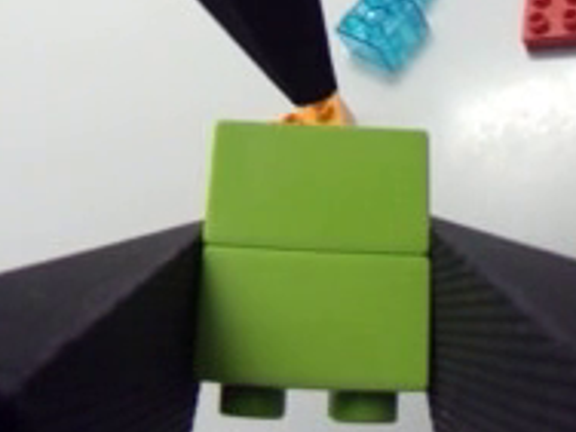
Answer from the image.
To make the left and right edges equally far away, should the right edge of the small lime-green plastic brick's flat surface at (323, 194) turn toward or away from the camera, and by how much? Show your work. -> Normal (right, down, forward): [-0.06, -0.14, -0.99]
Result: 0 deg
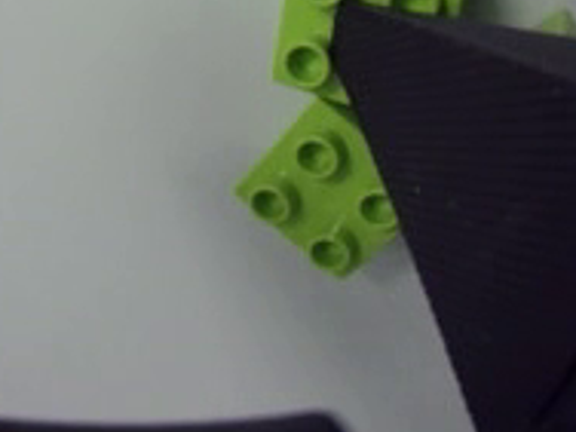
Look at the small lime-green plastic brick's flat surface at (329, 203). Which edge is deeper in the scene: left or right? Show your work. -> Normal (right, down, forward): [-0.39, 0.50, -0.77]
Result: the left edge
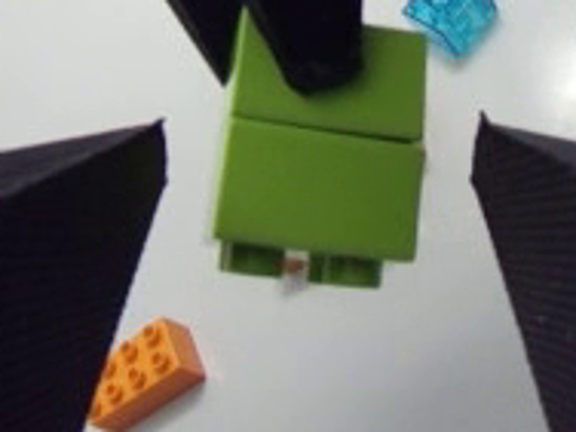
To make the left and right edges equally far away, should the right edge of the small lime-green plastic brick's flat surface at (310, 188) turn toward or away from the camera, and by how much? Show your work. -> Normal (right, down, forward): [0.05, 0.02, -1.00]
Result: turn it toward the camera by 5 deg
